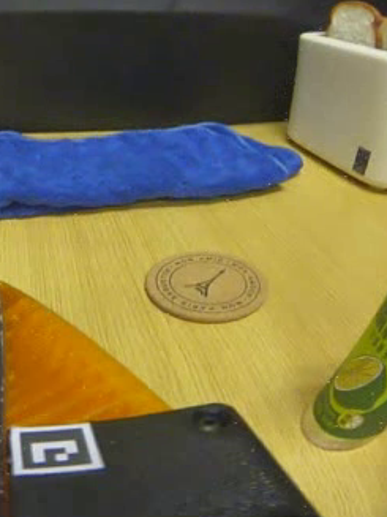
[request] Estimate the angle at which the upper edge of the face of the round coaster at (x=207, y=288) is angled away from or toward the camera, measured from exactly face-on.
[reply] Away from the camera by 52 deg.
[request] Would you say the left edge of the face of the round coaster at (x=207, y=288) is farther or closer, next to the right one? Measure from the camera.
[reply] Closer.
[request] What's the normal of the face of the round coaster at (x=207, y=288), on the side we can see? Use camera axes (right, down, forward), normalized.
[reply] x=0.12, y=-0.82, z=-0.56
